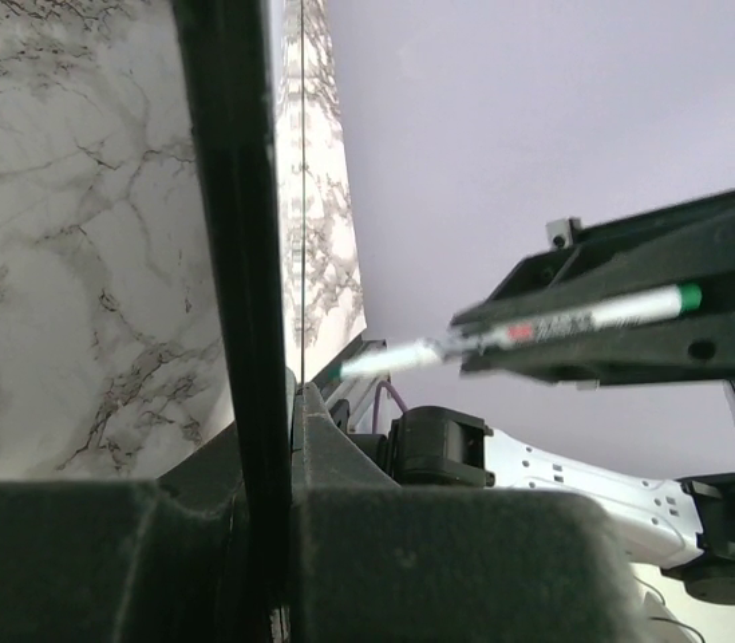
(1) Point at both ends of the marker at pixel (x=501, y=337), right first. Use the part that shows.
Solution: (x=702, y=295) and (x=338, y=371)
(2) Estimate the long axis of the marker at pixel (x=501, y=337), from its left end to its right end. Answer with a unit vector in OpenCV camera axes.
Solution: x=0.98, y=-0.21, z=-0.03
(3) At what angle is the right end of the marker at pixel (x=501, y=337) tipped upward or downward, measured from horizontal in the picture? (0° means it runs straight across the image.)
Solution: up by 12 degrees
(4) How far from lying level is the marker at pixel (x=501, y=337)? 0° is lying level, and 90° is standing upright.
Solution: 75 degrees
